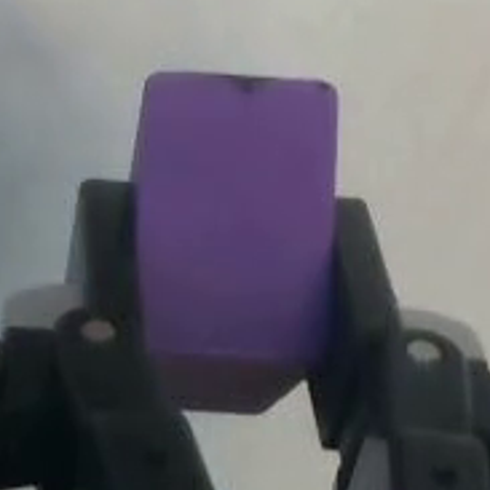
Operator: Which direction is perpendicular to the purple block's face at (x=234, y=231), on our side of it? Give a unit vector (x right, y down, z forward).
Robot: [0.15, -0.34, -0.93]
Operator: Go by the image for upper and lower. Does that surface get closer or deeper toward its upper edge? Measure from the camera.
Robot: deeper
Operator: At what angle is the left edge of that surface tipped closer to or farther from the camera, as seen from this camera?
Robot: 9 deg closer
